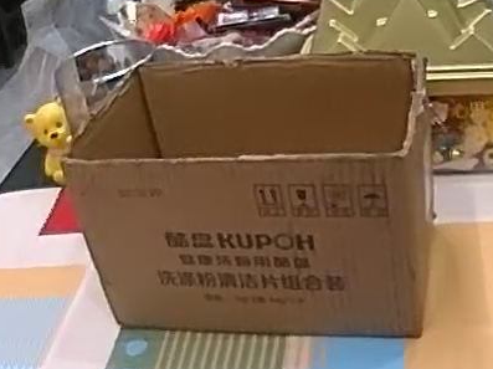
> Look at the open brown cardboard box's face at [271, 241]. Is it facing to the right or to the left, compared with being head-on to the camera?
Left.
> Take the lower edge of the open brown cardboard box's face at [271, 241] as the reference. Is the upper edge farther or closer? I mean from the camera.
Closer.
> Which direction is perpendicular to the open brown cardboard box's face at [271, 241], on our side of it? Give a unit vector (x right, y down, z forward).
(-0.26, 0.57, -0.78)
